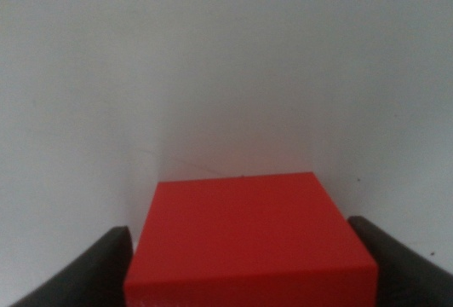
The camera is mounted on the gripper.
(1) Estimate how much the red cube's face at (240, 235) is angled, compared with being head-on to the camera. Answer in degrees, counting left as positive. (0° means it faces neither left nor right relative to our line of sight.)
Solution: -1
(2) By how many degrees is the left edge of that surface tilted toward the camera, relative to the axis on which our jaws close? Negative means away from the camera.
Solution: 2
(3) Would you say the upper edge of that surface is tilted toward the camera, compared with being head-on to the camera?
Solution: No.
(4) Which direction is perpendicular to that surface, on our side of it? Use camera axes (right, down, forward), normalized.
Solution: (0.00, -0.94, -0.35)
